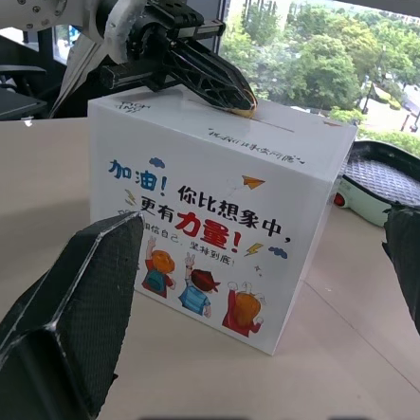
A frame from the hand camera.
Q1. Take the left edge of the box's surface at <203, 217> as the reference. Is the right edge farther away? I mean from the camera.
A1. no

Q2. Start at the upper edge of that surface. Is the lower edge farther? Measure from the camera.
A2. yes

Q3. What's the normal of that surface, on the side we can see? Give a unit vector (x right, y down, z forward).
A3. [-0.50, 0.35, -0.79]

